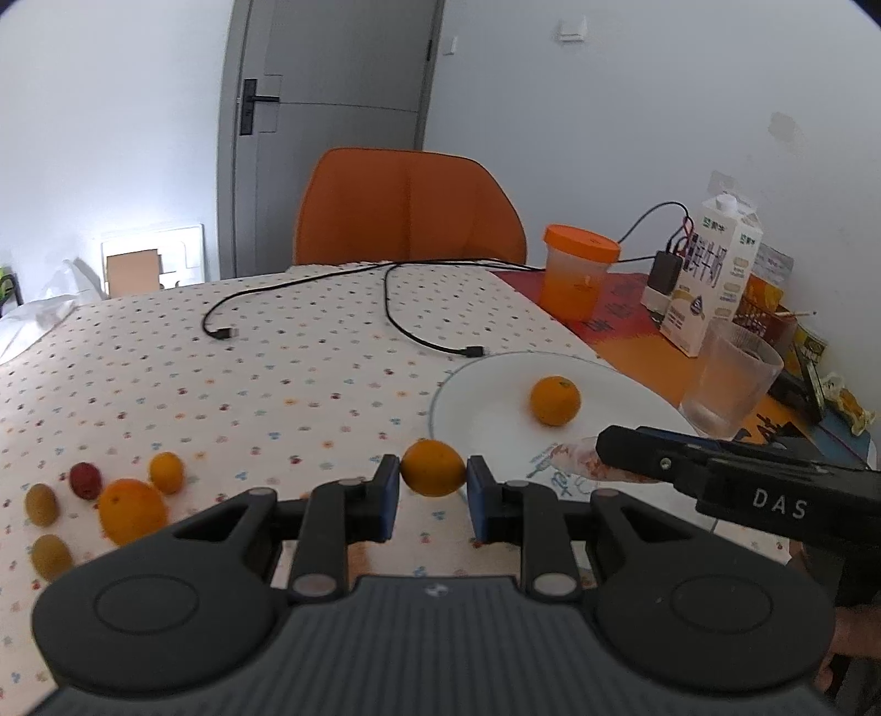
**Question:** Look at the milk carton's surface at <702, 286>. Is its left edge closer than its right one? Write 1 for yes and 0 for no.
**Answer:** 0

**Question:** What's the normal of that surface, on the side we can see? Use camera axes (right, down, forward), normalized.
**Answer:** x=-0.96, y=0.01, z=-0.29

